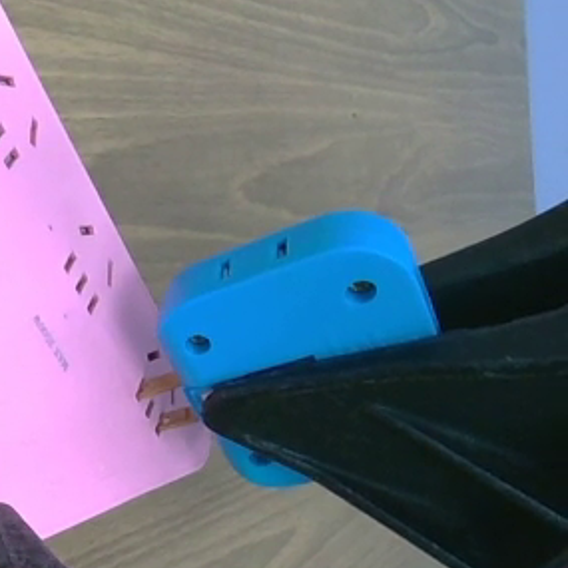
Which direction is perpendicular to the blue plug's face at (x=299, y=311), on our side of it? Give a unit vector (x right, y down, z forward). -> (0.04, 0.53, -0.85)
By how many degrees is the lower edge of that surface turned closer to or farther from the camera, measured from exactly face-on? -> 34° farther
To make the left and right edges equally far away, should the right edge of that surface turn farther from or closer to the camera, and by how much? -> turn it 3° closer to the camera
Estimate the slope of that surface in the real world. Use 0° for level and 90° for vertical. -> 70°
